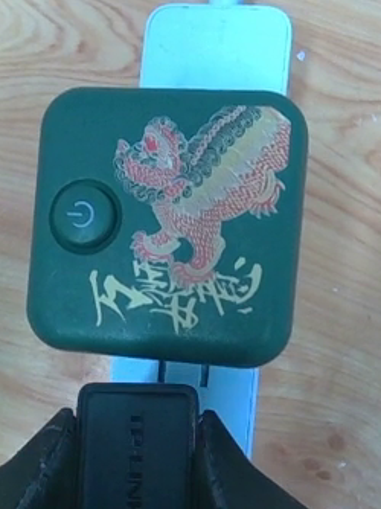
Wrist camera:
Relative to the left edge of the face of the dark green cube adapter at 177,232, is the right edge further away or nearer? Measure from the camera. Nearer
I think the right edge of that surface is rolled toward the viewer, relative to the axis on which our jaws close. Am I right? Yes
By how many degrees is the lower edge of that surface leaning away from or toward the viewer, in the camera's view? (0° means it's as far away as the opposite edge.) Toward by 7°
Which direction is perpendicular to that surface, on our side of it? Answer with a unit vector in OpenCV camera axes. [-0.13, -0.09, -0.99]
